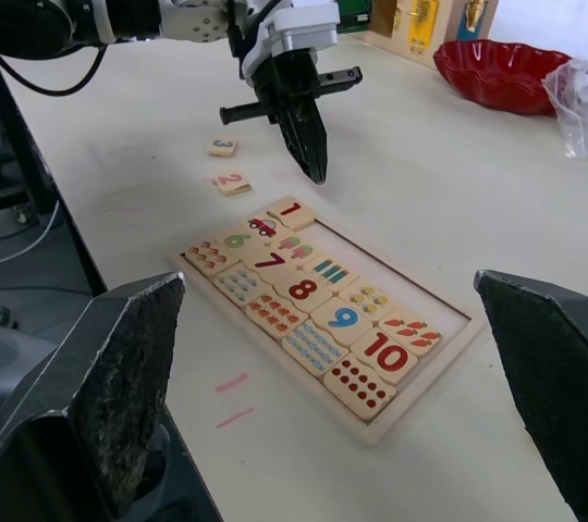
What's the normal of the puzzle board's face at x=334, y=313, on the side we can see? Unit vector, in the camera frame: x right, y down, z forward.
(0.05, -0.74, -0.67)
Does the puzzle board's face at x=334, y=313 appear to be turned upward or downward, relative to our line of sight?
up
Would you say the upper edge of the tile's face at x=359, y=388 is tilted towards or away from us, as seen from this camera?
away
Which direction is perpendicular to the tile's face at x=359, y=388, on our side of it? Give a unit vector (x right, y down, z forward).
(0.04, -0.71, -0.70)
